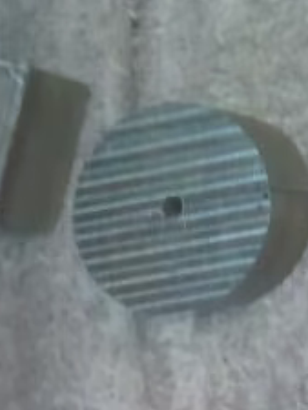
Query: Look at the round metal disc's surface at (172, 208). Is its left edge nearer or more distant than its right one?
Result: More distant.
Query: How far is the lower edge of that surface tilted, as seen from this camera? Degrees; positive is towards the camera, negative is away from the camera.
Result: 0
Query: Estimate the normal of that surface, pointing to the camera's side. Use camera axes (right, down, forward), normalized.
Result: x=-0.45, y=0.00, z=-0.89
